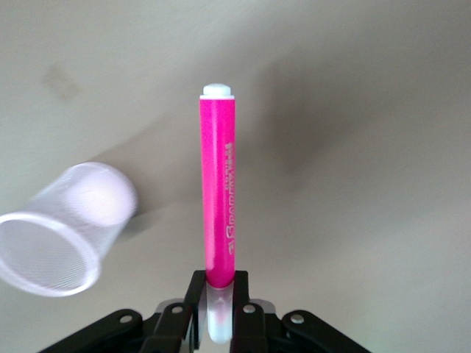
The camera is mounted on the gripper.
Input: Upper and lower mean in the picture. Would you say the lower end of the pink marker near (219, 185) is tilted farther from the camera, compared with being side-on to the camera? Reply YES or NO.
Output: YES
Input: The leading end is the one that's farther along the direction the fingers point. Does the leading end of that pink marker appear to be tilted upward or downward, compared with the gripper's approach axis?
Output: Down.
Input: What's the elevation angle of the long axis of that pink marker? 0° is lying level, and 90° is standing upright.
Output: 10°.
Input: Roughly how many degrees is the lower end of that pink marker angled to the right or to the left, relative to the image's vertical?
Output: Right by 1°.
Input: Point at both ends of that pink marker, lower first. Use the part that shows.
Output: (221, 287) and (217, 84)
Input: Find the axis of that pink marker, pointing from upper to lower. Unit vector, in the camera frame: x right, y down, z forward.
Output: [0.00, 0.94, 0.33]
